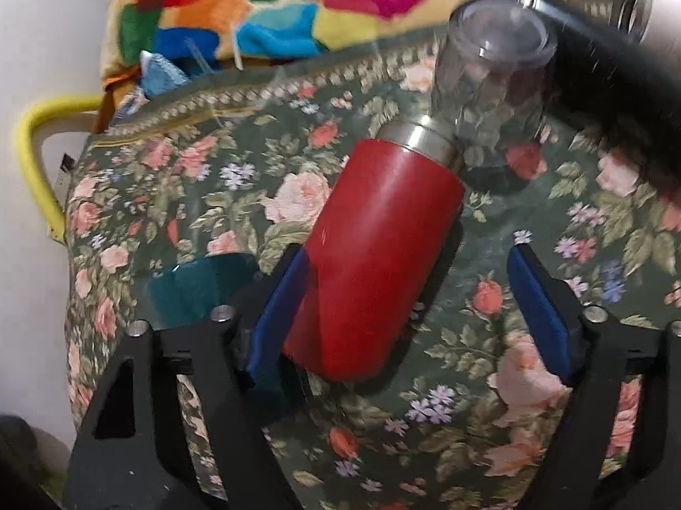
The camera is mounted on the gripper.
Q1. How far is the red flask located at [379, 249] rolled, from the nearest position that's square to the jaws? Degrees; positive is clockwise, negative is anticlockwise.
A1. 23

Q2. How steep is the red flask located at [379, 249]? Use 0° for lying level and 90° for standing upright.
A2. 4°

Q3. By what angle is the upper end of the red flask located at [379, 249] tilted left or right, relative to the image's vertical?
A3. 21° right

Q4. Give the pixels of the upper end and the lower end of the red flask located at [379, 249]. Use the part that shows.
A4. [429, 117] and [329, 379]

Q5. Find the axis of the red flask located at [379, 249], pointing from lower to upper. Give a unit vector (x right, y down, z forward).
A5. [0.37, -0.93, -0.04]

